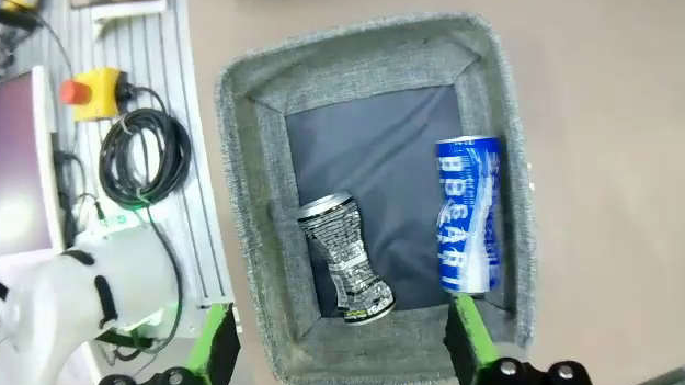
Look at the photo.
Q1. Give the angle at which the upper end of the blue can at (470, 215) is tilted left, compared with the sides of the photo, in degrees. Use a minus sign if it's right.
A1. -1

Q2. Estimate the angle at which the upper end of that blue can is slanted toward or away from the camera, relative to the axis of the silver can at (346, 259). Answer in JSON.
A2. {"direction": "away", "degrees": 2}

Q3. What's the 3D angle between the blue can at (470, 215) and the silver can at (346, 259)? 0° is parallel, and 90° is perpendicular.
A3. 19°

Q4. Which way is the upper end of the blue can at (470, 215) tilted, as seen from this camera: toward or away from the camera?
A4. toward

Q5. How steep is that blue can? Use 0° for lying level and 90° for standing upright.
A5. 5°

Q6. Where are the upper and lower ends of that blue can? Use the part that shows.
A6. (470, 136) and (468, 295)

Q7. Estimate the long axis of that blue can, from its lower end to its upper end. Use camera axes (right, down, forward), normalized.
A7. [-0.06, -0.98, -0.18]

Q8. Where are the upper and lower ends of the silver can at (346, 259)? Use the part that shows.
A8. (319, 198) and (373, 321)

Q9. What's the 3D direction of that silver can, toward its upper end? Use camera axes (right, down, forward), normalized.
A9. [-0.39, -0.92, -0.11]

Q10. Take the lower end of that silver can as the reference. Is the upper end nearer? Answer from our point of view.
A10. yes

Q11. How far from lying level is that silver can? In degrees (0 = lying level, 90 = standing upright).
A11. 5°

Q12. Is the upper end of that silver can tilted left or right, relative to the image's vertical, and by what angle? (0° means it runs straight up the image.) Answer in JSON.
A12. {"direction": "left", "degrees": 23}

